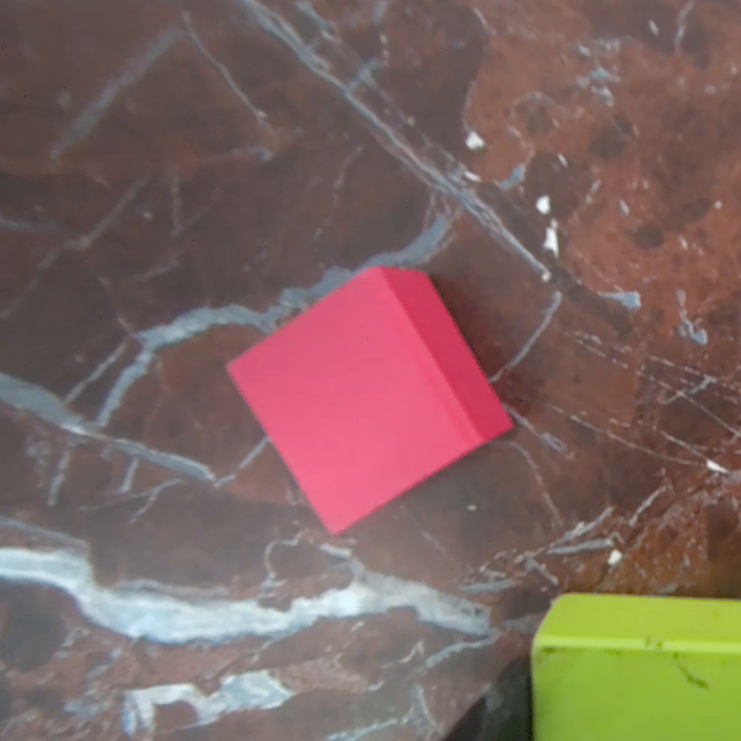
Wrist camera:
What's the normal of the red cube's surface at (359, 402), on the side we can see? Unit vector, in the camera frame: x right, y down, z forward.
[-0.57, 0.10, -0.81]
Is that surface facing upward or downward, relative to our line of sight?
downward
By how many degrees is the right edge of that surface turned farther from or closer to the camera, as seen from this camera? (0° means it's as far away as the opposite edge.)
36° closer to the camera
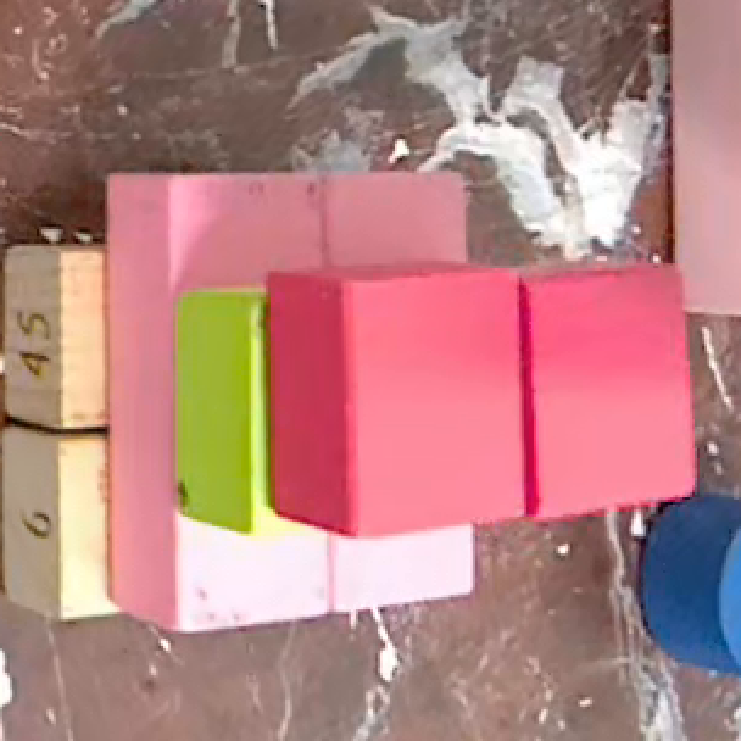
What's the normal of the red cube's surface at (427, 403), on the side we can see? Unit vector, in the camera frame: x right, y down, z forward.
[0.73, 0.09, -0.68]
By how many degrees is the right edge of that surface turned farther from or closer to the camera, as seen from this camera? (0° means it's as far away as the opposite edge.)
48° farther from the camera
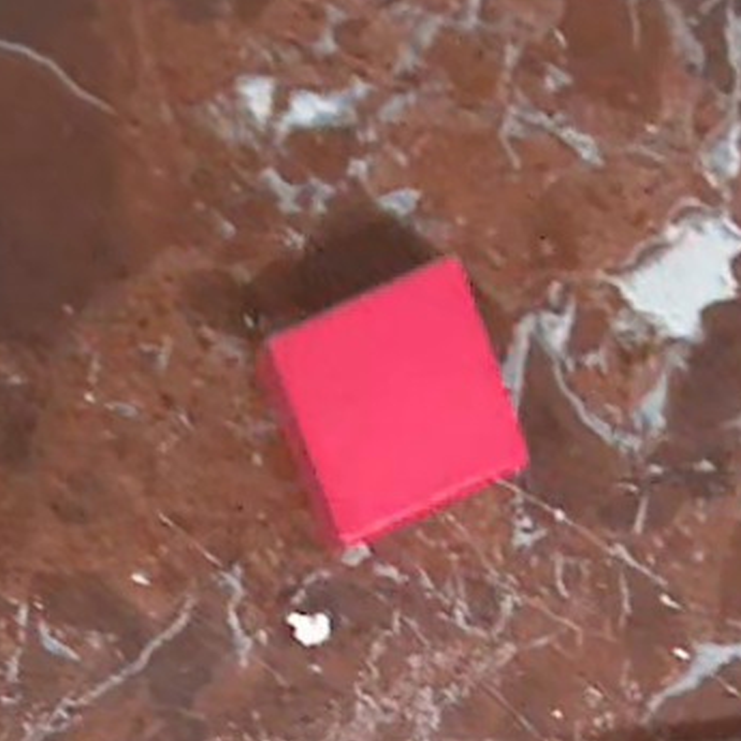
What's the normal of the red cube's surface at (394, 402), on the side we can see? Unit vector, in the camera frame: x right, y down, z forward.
[0.19, -0.15, -0.97]
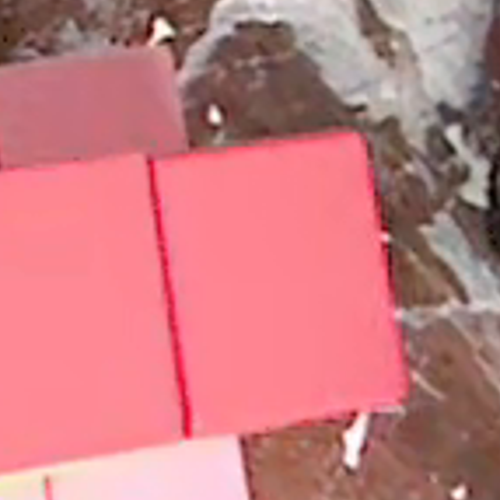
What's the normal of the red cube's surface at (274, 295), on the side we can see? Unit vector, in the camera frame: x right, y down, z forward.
[0.60, -0.06, -0.80]
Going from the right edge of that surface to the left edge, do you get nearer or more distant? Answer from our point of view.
nearer
